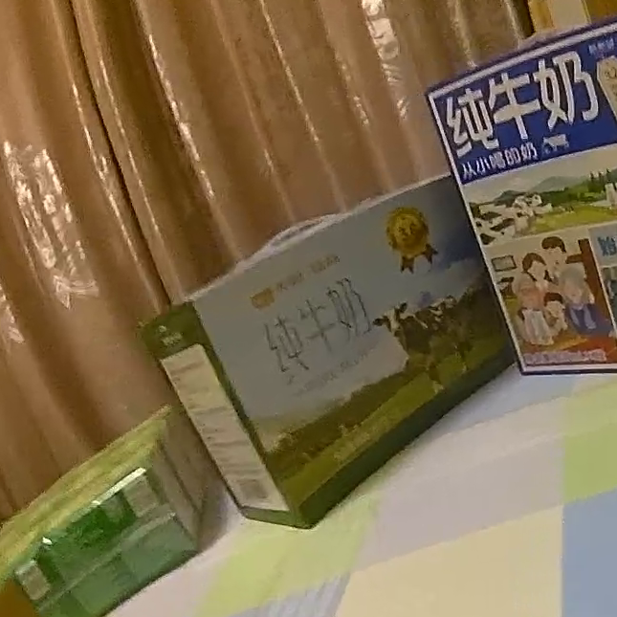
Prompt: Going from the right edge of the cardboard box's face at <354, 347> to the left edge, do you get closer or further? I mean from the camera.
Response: closer

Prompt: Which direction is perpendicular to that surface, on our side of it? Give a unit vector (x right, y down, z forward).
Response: (0.50, -0.13, -0.86)

